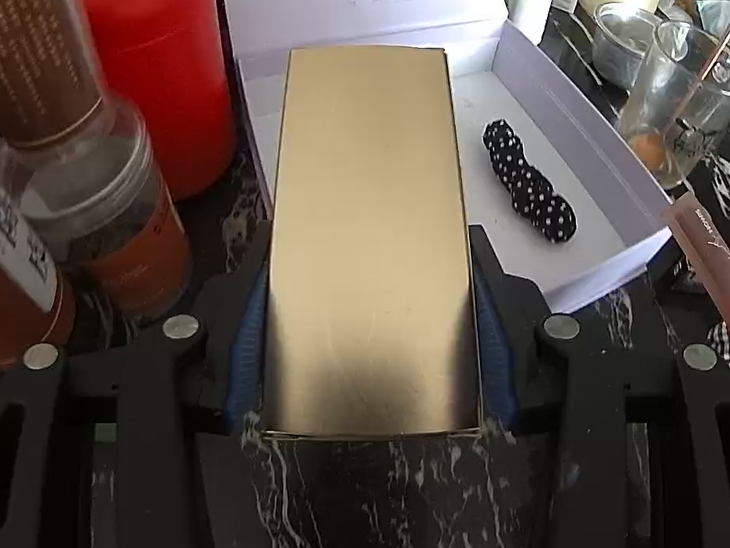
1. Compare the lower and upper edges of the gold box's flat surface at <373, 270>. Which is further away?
upper
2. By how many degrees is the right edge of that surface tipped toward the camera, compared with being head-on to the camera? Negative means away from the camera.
-4
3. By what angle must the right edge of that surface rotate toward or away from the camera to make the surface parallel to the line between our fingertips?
turn it 2 degrees toward the camera
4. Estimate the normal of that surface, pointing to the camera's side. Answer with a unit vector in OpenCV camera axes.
x=0.05, y=-0.21, z=-0.98
